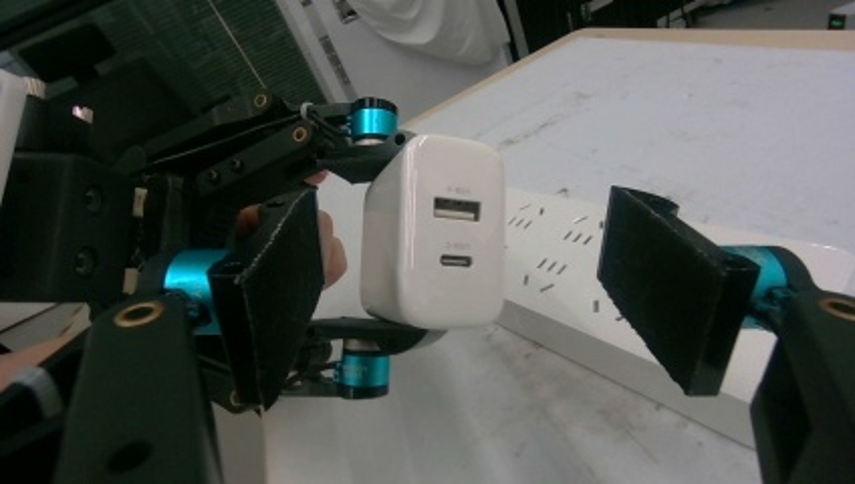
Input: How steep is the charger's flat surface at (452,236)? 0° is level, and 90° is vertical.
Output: 61 degrees
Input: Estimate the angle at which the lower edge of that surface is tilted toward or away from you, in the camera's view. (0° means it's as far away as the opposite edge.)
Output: toward by 8 degrees
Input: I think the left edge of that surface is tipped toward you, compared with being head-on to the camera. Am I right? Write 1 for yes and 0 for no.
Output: 1
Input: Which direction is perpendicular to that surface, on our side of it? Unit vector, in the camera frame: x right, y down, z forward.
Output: [0.29, -0.13, -0.95]
